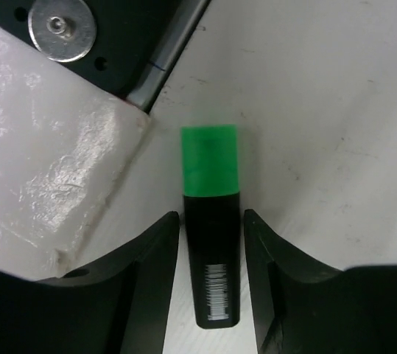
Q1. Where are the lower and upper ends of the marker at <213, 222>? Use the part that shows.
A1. <221, 327> and <206, 126>

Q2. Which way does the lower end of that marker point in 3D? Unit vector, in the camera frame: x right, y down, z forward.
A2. [0.08, 0.97, 0.22]

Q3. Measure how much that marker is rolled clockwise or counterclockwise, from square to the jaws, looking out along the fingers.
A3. Counterclockwise by 3°.

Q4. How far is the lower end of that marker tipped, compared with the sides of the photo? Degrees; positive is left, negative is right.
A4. -4

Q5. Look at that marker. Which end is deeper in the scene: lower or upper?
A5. The lower end.

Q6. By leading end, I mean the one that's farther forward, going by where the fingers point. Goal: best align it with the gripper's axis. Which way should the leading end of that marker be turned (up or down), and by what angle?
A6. Turn it down by 54°.

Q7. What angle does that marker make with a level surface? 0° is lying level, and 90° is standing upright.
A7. 3°.

